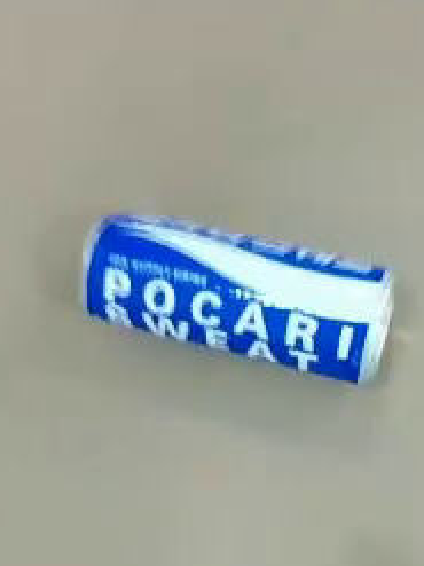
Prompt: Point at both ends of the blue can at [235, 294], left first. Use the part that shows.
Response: [83, 257] and [386, 333]

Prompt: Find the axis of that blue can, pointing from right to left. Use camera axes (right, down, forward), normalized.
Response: x=-0.94, y=-0.23, z=0.26

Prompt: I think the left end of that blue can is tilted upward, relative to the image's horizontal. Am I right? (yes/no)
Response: yes

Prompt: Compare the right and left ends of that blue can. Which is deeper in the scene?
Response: left

